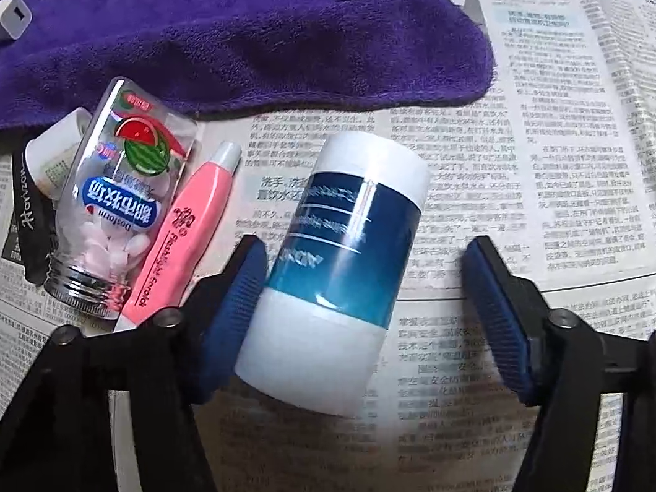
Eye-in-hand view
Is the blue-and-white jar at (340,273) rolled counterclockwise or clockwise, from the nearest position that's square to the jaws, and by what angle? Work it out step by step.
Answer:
Ends: upper (385,137); lower (293,406)
Axis, lower to upper (right, down, forward): [0.33, -0.93, 0.15]
Fingers: [0.09, -0.50, 0.86]
Result: CW by 23°
